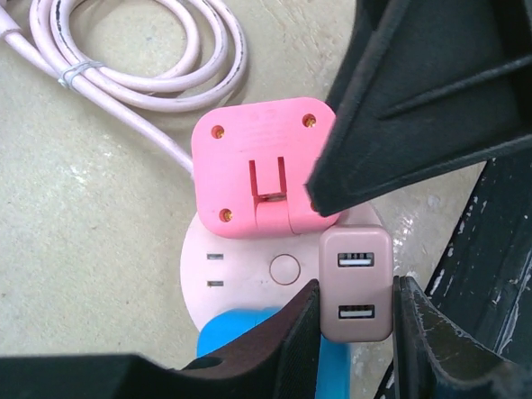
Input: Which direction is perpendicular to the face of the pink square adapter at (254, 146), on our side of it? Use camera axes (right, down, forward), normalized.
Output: x=-0.34, y=-0.05, z=-0.94
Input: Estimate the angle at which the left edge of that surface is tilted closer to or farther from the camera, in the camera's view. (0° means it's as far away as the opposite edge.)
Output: farther by 22°
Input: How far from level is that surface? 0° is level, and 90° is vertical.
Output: 28°
